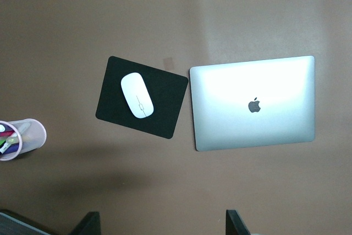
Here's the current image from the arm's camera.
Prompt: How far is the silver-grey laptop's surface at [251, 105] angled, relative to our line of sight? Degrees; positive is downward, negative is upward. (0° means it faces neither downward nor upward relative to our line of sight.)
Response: 1

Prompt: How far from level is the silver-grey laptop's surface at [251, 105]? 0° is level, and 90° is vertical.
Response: 1 deg.

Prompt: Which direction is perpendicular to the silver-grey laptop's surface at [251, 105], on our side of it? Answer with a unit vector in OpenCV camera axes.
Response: x=-0.03, y=0.07, z=-1.00

